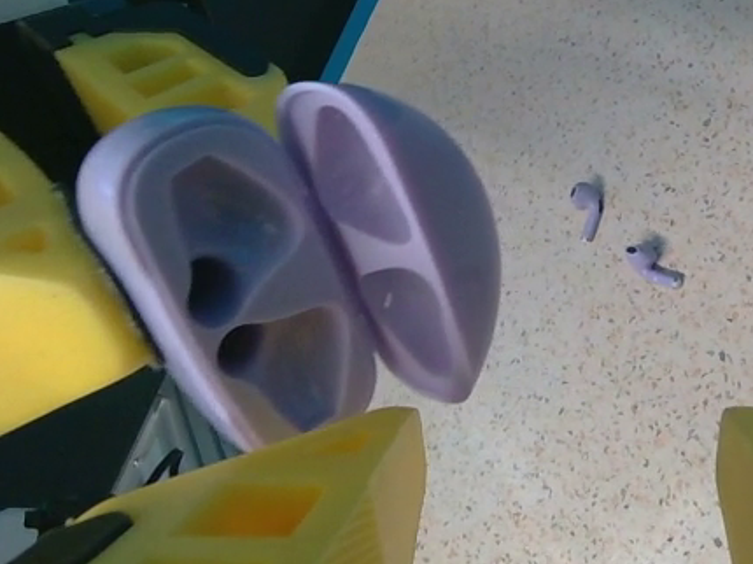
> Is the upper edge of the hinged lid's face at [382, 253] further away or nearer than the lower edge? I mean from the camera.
Nearer.
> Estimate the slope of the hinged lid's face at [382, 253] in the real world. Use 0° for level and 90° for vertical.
45°.
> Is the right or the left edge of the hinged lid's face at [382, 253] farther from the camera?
Left.
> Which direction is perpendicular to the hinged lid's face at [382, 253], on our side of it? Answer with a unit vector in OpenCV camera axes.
(-0.69, 0.50, -0.52)
